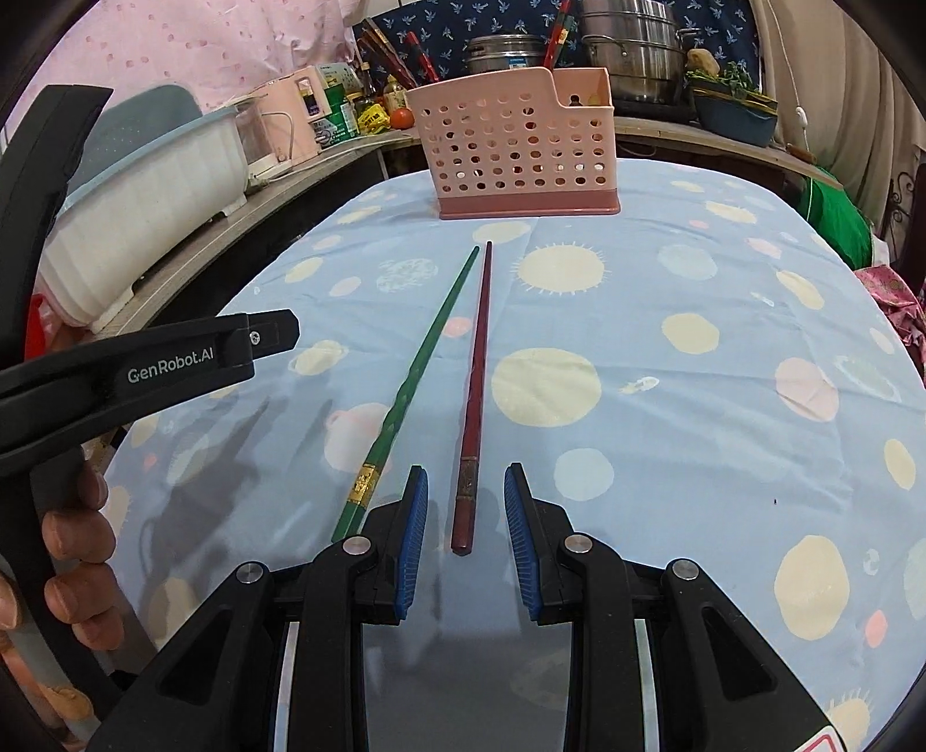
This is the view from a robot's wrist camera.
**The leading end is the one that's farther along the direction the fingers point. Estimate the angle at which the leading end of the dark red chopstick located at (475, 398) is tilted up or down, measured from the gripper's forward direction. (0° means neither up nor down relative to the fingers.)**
Up by 34 degrees

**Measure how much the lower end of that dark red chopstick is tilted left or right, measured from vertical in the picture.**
Left by 5 degrees

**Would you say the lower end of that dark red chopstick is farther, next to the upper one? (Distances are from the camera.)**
No

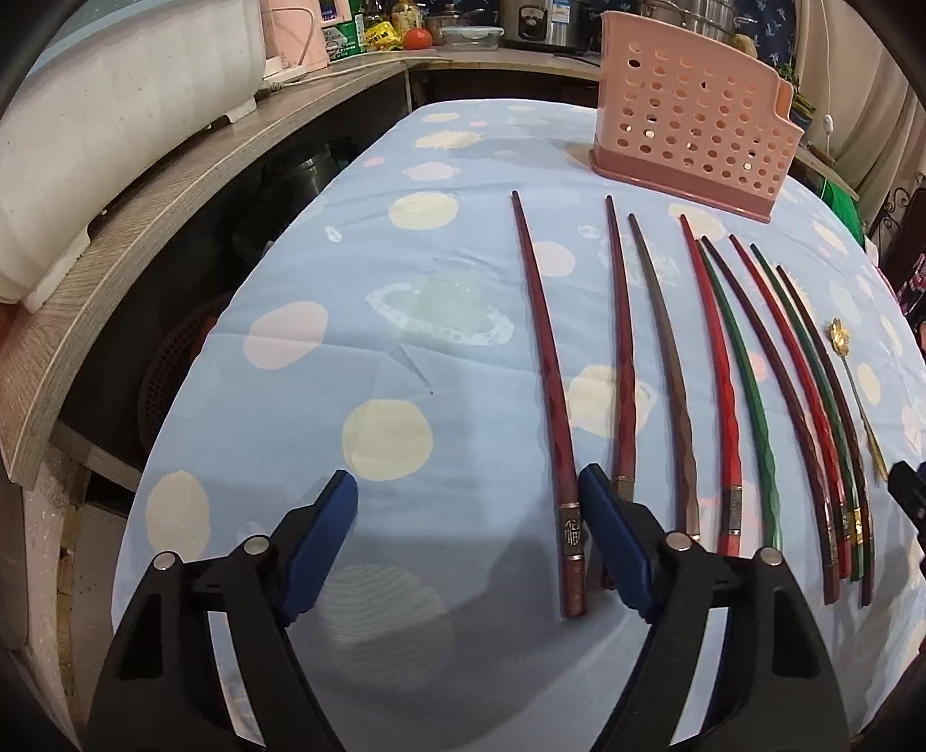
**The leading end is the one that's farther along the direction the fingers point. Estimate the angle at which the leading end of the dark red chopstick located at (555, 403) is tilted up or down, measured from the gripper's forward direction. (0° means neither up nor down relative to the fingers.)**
Up by 42 degrees

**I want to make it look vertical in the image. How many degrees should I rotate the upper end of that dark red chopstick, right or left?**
Turn it right by 8 degrees

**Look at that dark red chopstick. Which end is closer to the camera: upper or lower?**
Lower

